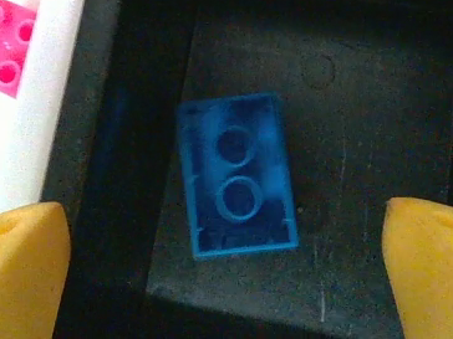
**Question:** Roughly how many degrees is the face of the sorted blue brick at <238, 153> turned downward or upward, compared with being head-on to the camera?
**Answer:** down by 1°

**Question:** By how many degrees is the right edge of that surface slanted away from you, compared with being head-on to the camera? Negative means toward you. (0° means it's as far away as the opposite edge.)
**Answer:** -6

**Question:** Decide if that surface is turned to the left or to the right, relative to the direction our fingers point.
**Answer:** left

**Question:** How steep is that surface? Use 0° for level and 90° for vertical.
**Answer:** 1°

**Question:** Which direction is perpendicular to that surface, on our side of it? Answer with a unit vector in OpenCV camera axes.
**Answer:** (-0.12, 0.05, -0.99)

